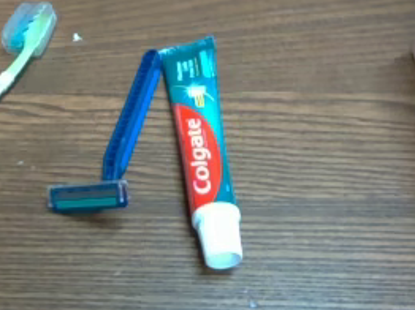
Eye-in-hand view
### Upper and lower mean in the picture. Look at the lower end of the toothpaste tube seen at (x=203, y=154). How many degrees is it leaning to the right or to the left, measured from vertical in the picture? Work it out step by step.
Ends: lower (x=223, y=269); upper (x=183, y=41)
Result: Right by 10 deg

